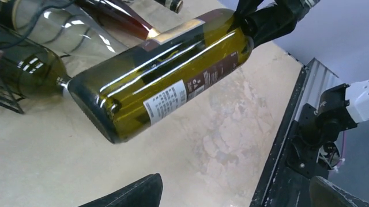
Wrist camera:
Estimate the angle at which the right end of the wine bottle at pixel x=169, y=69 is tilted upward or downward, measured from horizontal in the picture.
Up by 32 degrees

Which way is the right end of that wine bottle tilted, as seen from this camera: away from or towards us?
Away

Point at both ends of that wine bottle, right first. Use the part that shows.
x=244, y=24 and x=89, y=119

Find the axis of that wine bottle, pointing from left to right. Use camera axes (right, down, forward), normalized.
[0.75, -0.55, 0.37]

